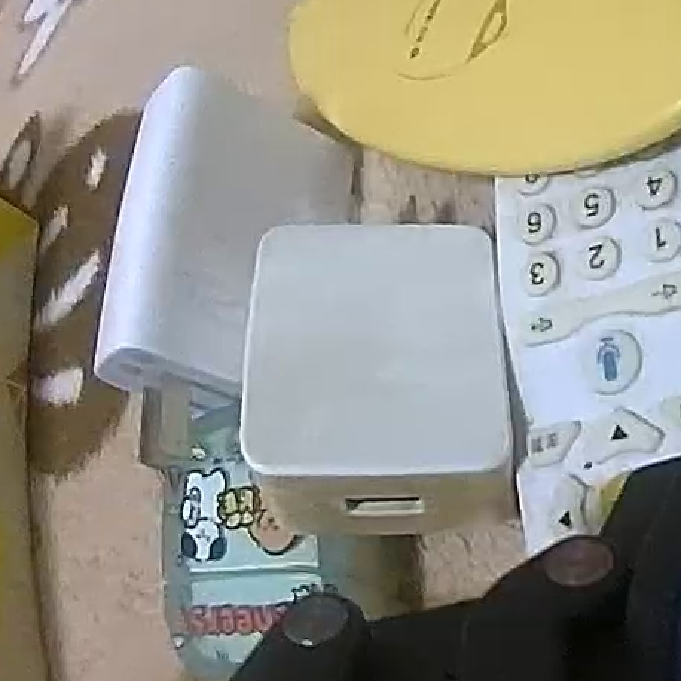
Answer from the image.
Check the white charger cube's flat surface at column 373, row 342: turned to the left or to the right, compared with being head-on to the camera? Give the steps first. Normal (right, down, forward): [-0.16, -0.65, -0.74]
Result: left
